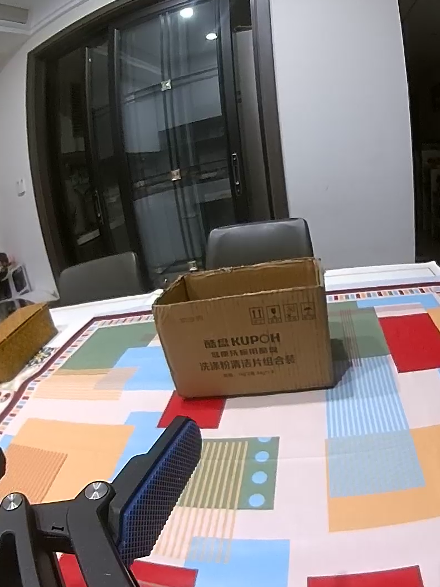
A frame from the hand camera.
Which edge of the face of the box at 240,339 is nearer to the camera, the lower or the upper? the upper edge
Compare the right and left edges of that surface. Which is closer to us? the right edge
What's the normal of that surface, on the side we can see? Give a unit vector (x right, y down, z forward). (-0.23, 0.36, -0.91)
